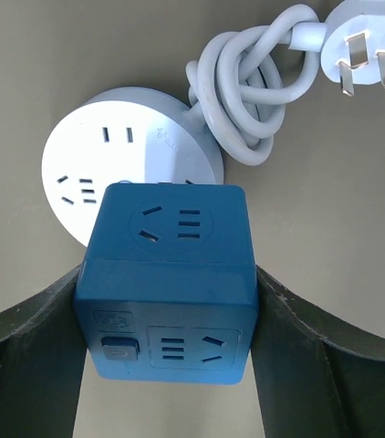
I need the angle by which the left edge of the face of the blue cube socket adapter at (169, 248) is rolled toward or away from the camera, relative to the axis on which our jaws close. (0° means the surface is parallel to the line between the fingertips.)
away from the camera by 2°

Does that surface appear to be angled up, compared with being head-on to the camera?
yep

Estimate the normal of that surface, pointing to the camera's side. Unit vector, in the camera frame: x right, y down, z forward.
x=0.01, y=-0.71, z=-0.71

